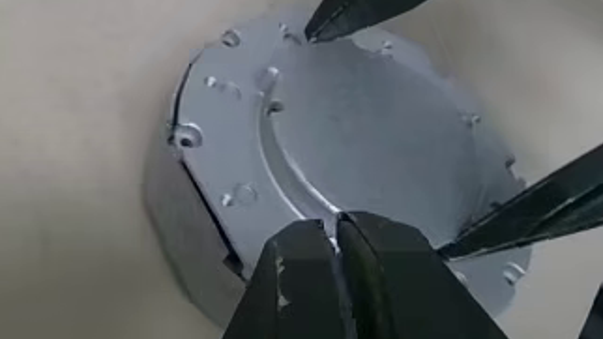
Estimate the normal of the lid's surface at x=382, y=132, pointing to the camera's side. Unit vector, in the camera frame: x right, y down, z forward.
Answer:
(0.43, -0.52, -0.73)
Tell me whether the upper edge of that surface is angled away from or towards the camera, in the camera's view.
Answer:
away
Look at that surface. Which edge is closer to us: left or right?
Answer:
left
